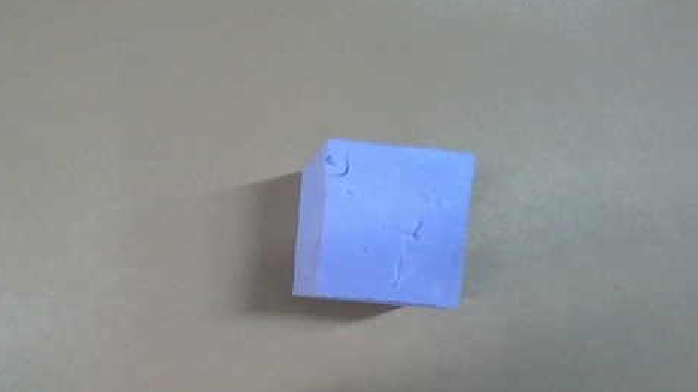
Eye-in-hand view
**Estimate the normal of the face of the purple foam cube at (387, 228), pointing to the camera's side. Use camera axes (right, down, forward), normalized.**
(0.25, -0.19, -0.95)

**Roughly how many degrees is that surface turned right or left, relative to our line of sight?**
Right by 18 degrees

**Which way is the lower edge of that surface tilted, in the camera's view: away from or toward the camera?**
Toward

